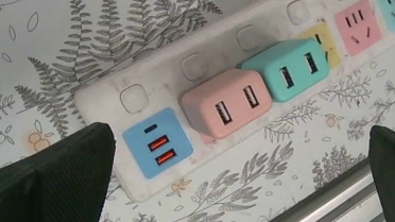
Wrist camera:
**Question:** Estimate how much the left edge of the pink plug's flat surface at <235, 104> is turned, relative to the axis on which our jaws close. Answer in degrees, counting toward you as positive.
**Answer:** 21

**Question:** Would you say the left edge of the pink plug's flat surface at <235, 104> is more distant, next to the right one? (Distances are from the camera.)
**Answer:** no

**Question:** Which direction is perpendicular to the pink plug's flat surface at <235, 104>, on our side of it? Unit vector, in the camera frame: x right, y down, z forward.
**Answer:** (0.26, 0.08, -0.96)

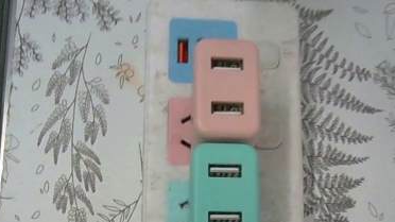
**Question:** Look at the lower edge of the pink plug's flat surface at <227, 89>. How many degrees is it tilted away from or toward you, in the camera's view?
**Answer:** toward by 28°

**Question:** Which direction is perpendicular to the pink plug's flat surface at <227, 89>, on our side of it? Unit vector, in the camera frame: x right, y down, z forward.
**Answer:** (0.05, -0.42, -0.91)

